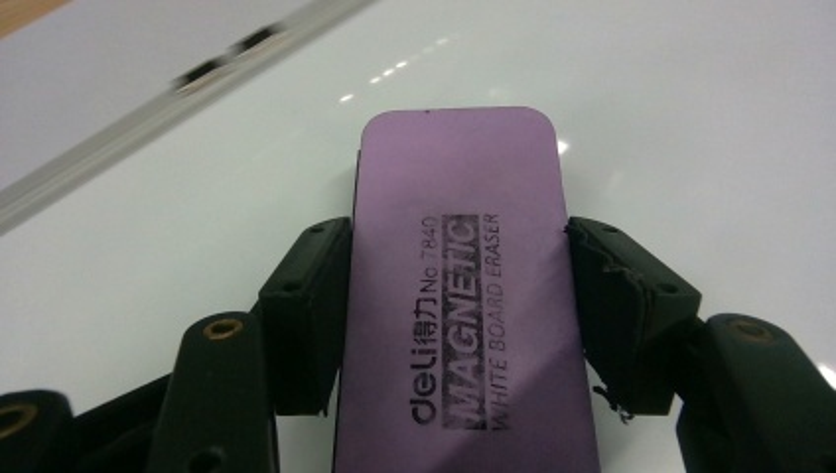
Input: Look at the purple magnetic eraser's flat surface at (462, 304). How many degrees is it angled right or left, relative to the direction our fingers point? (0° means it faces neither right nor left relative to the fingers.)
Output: 2° left
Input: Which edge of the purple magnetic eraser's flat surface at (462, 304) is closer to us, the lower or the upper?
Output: lower
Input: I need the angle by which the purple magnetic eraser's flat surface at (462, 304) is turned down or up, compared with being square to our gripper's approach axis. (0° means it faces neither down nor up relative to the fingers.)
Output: 42° up
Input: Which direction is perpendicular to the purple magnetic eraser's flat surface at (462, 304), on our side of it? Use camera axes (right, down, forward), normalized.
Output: (-0.02, -0.41, -0.91)
